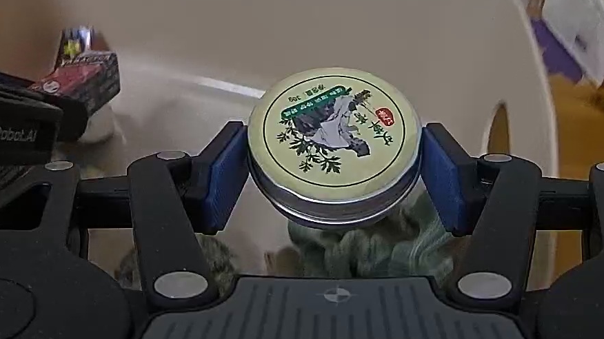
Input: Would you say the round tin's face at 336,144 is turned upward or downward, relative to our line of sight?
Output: up
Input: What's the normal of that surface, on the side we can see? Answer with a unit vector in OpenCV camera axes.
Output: [-0.04, -0.51, -0.86]
